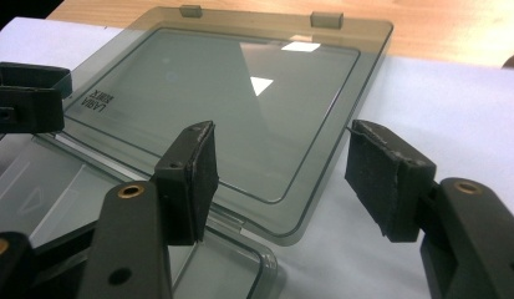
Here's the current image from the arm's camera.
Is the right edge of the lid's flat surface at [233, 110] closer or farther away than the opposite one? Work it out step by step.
Normal (right, down, forward): (-0.29, -0.49, -0.82)
Result: closer
